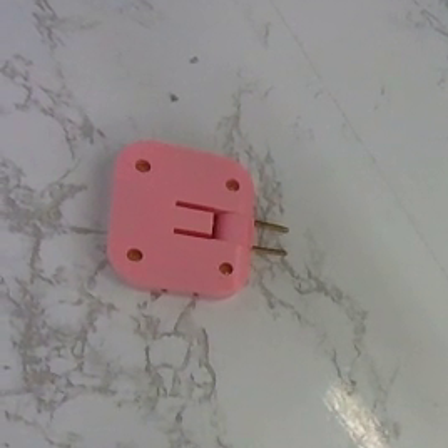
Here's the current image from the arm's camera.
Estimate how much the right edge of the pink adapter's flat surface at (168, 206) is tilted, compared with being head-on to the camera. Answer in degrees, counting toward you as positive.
-5
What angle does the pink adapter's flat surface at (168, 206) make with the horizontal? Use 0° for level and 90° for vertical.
2 degrees
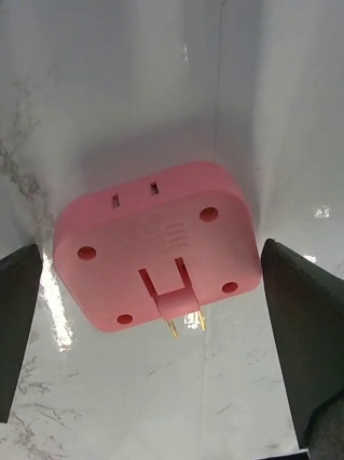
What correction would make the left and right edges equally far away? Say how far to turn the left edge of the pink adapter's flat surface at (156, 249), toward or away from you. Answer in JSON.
{"turn": "away", "degrees": 9}
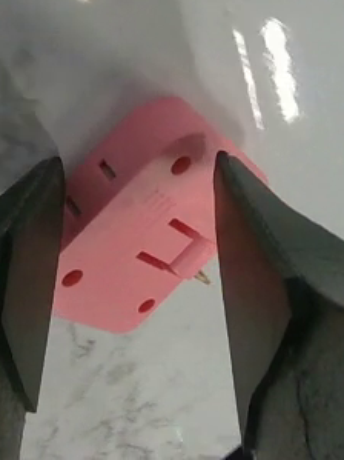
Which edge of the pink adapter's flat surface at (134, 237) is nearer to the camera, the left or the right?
Left
